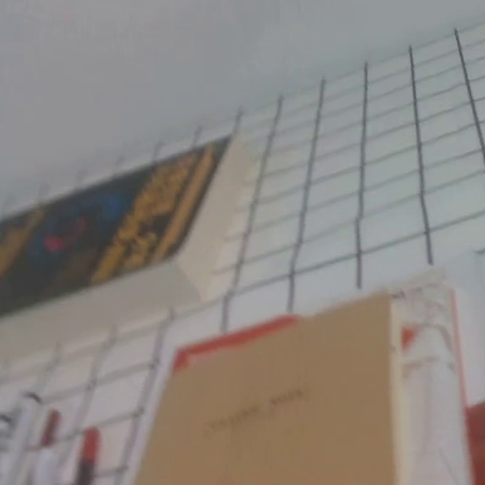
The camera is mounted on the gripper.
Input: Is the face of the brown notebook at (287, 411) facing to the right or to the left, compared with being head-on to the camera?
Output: Left
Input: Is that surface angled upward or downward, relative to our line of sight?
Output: Up
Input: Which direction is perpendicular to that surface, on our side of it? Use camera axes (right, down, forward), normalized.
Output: [-0.49, -0.73, -0.47]
